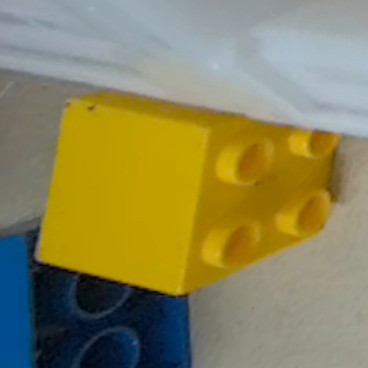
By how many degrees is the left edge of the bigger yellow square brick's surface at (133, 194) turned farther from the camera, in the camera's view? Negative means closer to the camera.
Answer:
53
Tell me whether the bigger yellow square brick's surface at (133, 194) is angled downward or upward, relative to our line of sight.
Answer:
downward
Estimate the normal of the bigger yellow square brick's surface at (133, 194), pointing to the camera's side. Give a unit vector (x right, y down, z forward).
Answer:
(-0.77, 0.20, -0.61)
